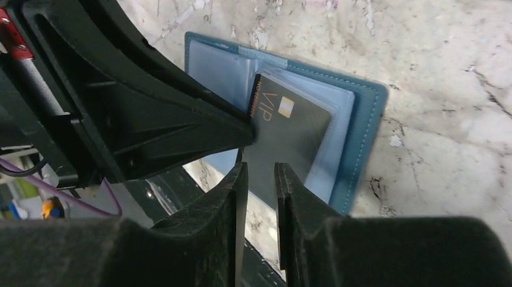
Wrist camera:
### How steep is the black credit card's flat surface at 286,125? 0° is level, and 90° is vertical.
3°

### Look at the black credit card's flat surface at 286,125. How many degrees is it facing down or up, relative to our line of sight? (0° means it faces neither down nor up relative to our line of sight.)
13° down

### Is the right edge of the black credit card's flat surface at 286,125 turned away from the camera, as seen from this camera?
No

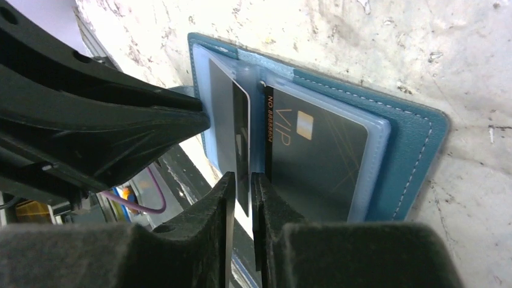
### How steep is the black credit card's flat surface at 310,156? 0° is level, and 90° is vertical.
0°

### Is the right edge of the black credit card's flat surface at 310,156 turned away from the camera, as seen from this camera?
No

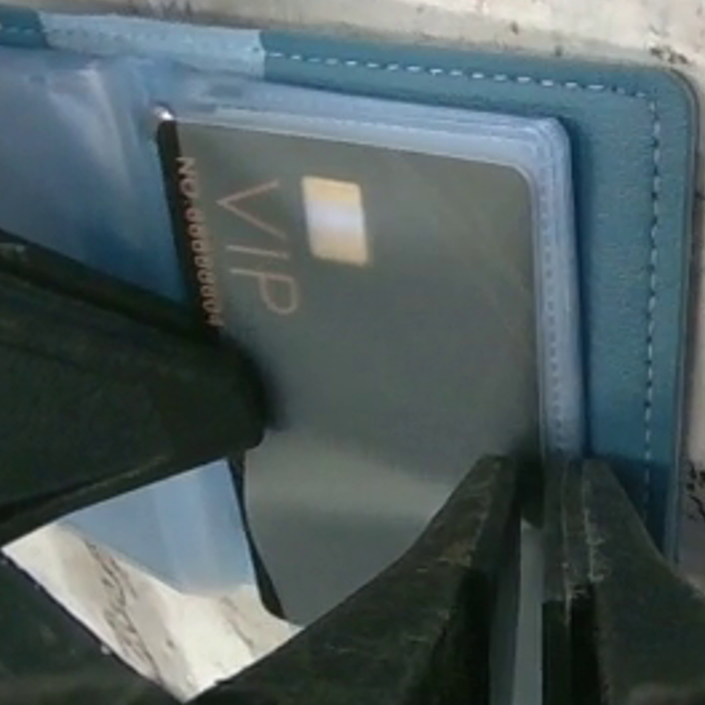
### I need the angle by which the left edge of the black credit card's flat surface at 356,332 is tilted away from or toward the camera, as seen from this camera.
41° away

